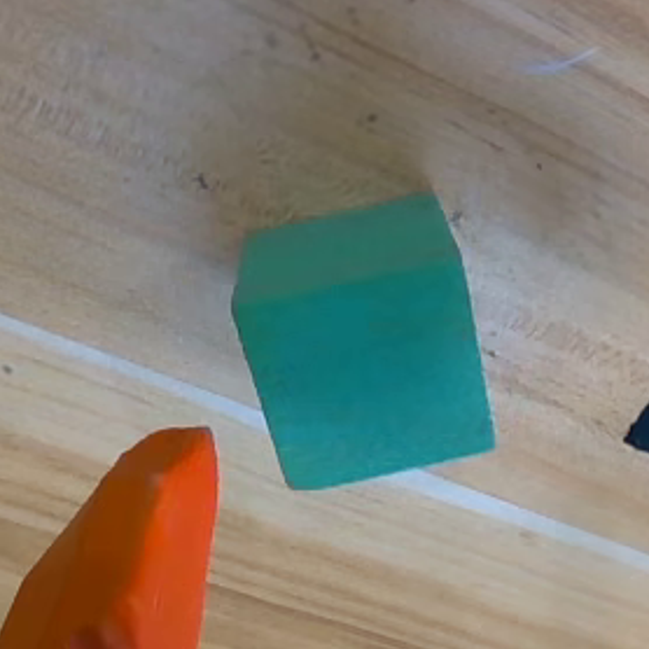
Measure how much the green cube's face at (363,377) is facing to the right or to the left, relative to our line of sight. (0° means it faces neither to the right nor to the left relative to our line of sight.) 3 degrees to the right
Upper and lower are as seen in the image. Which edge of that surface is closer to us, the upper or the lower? the upper edge
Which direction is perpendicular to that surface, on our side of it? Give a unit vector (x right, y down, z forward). [0.01, 0.39, -0.92]
